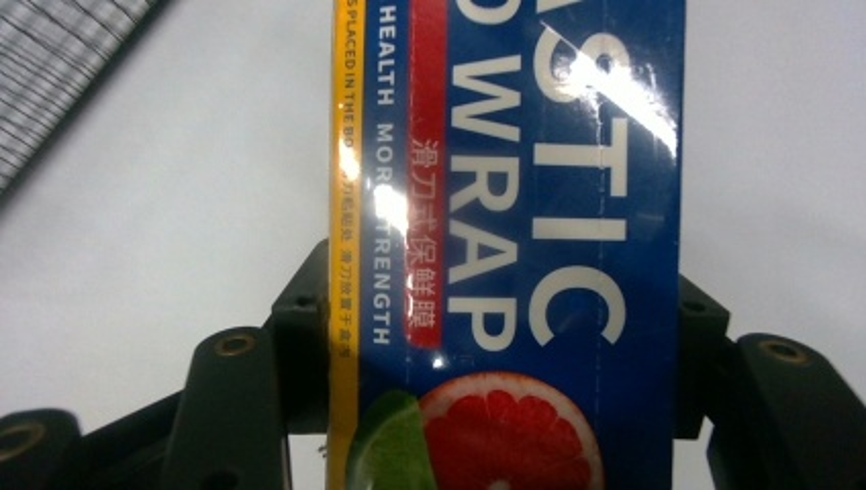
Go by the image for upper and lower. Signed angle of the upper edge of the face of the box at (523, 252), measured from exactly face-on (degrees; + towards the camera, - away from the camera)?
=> 4
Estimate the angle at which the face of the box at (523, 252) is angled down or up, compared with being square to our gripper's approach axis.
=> 15 degrees up
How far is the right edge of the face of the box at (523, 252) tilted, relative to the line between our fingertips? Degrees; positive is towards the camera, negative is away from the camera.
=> 2
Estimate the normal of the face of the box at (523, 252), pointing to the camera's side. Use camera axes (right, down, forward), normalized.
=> (-0.02, 0.05, -1.00)
